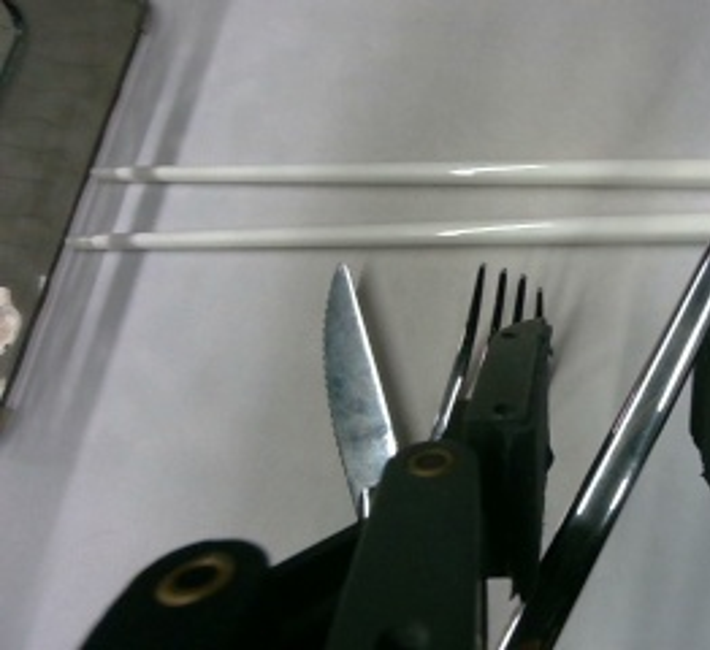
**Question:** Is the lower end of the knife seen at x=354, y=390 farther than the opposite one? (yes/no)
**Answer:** no

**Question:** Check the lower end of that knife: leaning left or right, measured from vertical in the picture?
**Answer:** right

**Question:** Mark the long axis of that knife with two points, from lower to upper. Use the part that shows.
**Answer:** x=374, y=515 and x=335, y=267

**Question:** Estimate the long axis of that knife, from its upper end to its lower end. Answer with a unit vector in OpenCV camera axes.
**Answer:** x=0.14, y=0.94, z=-0.32

